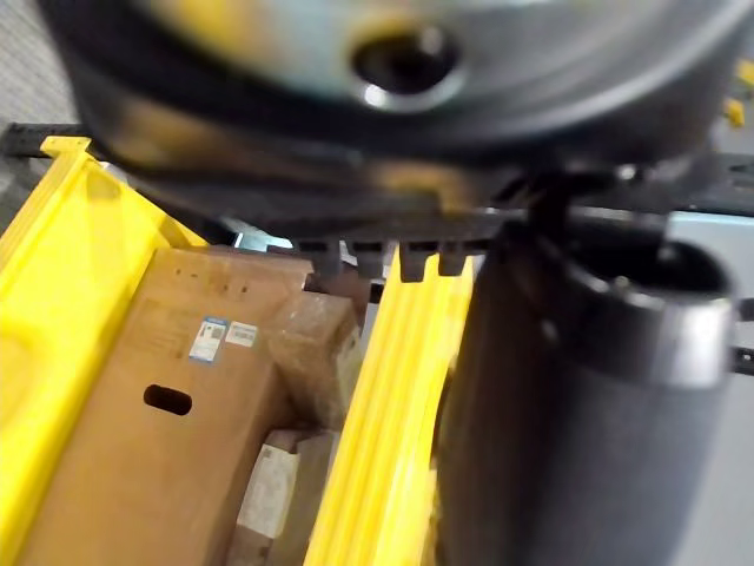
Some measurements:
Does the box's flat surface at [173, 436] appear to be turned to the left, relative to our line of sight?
Yep.
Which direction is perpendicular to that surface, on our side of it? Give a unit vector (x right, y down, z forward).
x=-0.33, y=-0.38, z=-0.87
